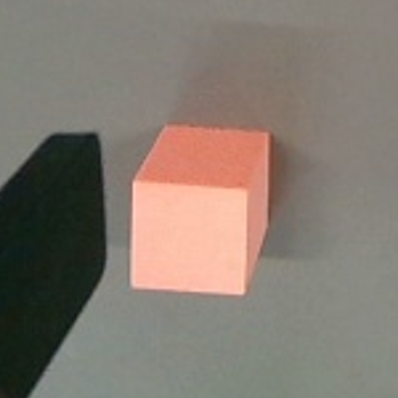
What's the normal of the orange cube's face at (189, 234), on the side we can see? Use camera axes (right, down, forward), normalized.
[-0.23, 0.52, -0.82]

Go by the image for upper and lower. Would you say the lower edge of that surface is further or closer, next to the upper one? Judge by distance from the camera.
further

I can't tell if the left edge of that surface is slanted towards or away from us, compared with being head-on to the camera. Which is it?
away from us

